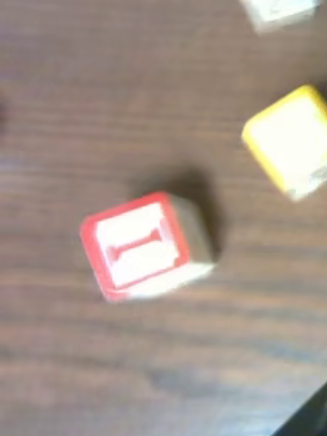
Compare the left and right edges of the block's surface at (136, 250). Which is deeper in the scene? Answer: left
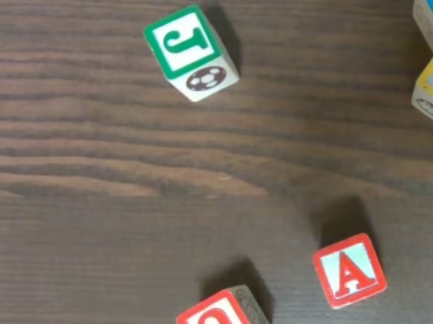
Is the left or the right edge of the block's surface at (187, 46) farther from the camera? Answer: left
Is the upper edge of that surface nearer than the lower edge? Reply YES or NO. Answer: NO
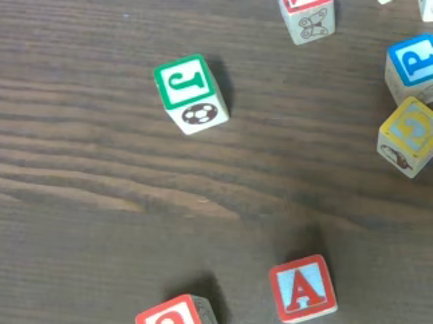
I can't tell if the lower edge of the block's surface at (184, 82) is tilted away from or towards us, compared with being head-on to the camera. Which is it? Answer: towards
